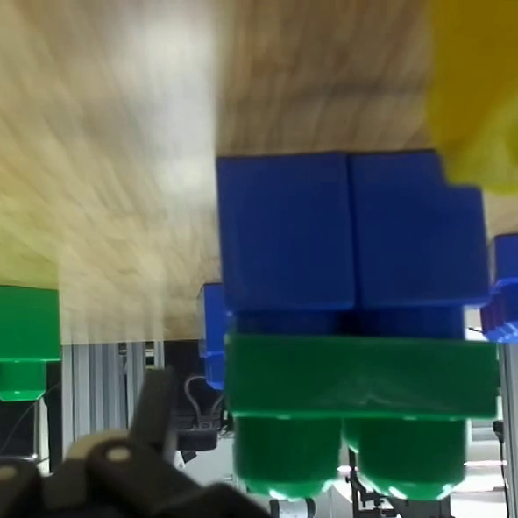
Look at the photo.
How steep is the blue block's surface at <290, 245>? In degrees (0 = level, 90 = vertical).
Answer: 90°
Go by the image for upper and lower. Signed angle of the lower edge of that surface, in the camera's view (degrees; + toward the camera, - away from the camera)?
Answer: 11
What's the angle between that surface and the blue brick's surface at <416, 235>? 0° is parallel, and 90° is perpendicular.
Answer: 2°
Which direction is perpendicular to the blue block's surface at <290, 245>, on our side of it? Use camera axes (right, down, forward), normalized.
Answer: [-0.04, -0.18, -0.98]
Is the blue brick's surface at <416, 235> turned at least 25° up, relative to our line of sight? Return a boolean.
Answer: false
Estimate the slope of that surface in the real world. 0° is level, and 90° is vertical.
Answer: 89°
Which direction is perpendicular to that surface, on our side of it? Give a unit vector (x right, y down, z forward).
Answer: [-0.07, -0.20, -0.98]
